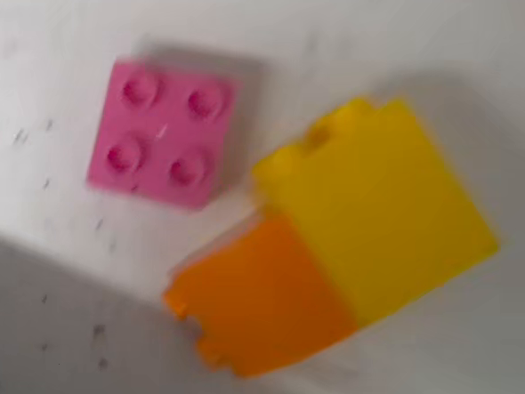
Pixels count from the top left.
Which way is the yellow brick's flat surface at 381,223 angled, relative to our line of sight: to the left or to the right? right
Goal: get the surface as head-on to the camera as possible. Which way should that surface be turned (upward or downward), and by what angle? 0 degrees
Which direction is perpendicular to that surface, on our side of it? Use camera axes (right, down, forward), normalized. x=0.18, y=-0.04, z=-0.98
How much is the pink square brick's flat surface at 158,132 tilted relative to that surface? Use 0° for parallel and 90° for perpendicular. 3 degrees
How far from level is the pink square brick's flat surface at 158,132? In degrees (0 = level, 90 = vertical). 3 degrees
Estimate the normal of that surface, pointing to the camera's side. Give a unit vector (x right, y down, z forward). x=0.18, y=0.01, z=-0.98
